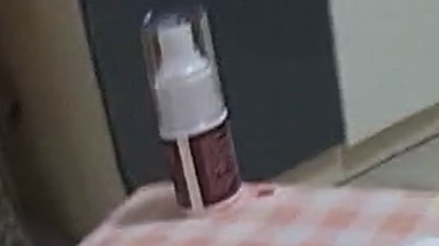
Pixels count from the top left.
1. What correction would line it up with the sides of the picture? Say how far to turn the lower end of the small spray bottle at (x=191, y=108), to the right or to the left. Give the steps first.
Ends: lower (x=213, y=205); upper (x=172, y=10)
Result: turn it 12° to the left
